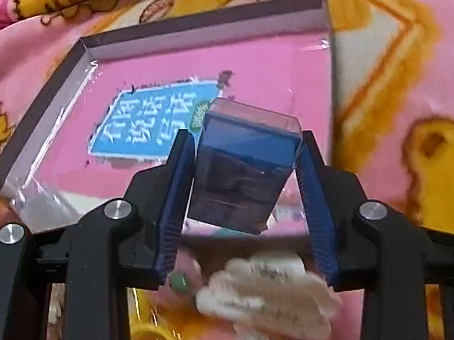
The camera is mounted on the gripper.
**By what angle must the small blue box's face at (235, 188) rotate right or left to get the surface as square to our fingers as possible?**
Turn it 9 degrees right.

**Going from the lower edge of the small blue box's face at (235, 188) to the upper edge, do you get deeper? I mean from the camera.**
No.

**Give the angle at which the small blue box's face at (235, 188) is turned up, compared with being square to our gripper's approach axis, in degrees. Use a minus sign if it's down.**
-12

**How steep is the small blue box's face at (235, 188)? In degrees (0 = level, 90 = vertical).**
74 degrees.

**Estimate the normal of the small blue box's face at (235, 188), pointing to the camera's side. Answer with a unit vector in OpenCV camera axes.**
(-0.19, 0.70, -0.69)

